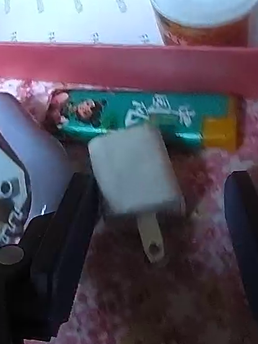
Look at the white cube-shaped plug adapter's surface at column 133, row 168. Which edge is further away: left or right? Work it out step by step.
Normal (right, down, forward): [-0.21, -0.36, -0.91]
Result: left
